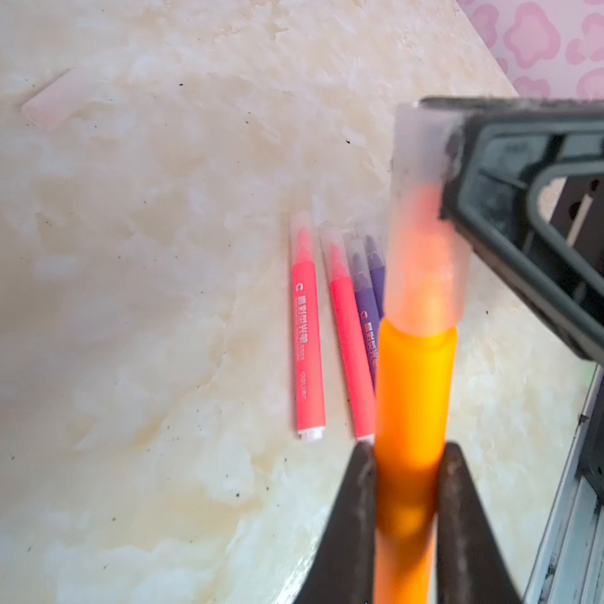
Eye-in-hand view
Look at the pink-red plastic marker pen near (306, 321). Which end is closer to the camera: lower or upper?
The lower end
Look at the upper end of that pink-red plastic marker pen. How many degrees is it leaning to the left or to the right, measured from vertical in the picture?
To the left by 2 degrees
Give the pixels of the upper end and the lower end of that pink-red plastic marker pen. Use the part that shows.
(301, 211) and (311, 441)
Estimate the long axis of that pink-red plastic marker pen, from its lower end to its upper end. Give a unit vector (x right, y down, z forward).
[-0.06, -0.94, 0.32]
